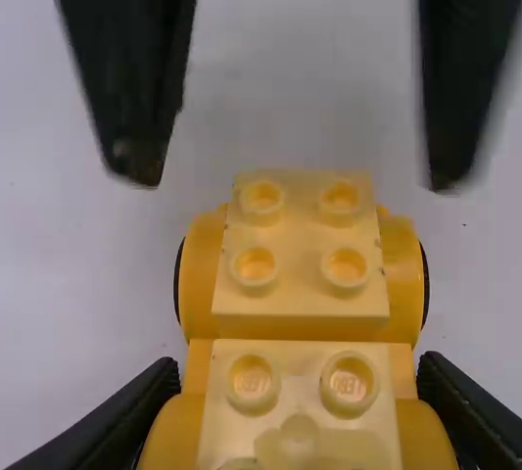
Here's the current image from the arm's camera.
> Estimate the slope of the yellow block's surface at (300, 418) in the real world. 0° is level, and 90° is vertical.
1 degree
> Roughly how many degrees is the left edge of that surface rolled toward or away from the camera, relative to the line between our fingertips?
0 degrees
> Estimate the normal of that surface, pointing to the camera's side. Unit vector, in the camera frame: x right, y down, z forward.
(-0.08, -0.55, -0.83)
